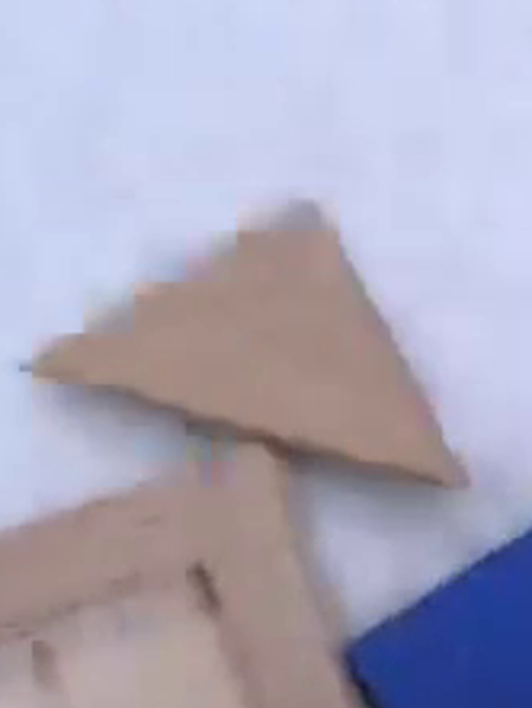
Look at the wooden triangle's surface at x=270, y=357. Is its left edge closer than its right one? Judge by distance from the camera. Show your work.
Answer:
Normal (right, down, forward): x=-0.34, y=-0.16, z=-0.93
Result: No.
